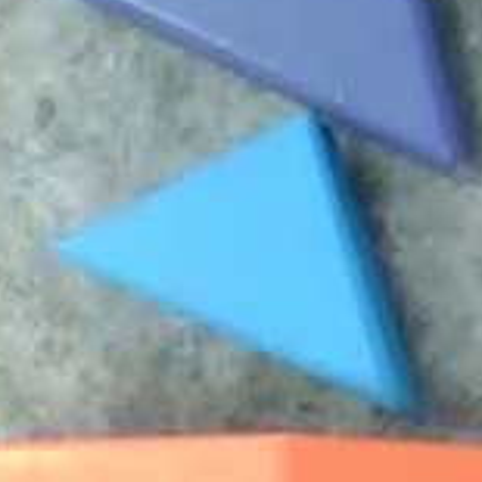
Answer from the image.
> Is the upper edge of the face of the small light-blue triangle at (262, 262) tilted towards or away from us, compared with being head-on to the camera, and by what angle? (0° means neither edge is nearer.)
17° away from us
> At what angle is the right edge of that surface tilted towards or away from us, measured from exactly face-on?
25° towards us
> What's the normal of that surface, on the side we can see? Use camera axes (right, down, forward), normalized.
x=-0.42, y=-0.28, z=-0.86
